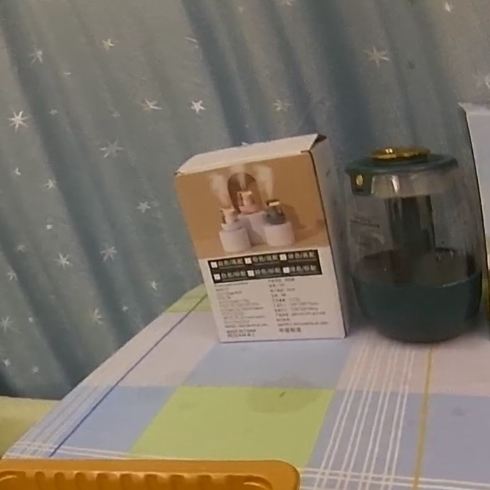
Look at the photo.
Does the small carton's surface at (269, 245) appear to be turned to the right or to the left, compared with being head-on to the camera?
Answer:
Left.
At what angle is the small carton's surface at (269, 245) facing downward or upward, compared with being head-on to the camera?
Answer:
17° down.
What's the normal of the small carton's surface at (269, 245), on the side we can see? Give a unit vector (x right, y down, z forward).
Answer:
x=-0.29, y=0.29, z=-0.91
